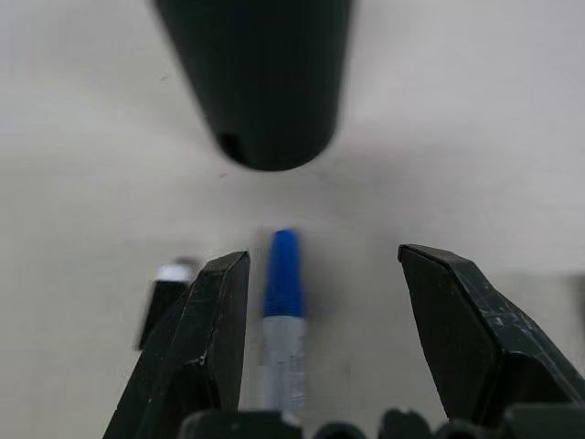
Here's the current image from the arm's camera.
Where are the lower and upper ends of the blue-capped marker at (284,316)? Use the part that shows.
(283,412) and (284,230)

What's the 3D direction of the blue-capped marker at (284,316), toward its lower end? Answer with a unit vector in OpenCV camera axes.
[0.00, 0.87, -0.50]

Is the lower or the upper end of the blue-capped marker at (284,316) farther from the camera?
The upper end.

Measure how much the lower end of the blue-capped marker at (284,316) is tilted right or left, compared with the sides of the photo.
0 degrees.

